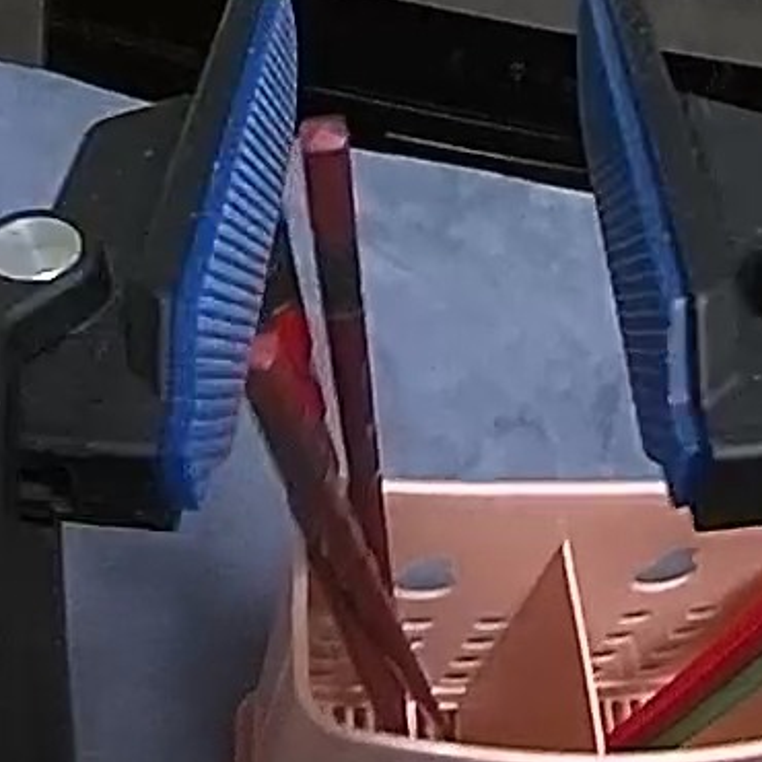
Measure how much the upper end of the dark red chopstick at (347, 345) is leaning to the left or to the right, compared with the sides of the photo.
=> Left by 7°.
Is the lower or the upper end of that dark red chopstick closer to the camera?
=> Upper.
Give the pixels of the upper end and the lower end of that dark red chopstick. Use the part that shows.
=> (323, 117) and (374, 570)
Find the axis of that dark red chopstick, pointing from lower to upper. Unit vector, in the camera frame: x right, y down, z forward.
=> x=-0.05, y=-0.64, z=-0.76
